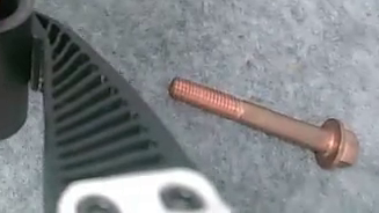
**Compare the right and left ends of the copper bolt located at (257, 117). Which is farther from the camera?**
Right

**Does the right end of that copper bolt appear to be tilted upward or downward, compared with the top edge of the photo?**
Down

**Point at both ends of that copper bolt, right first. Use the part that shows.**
(358, 153) and (170, 85)

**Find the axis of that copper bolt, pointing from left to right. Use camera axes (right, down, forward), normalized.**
x=0.93, y=0.30, z=0.21

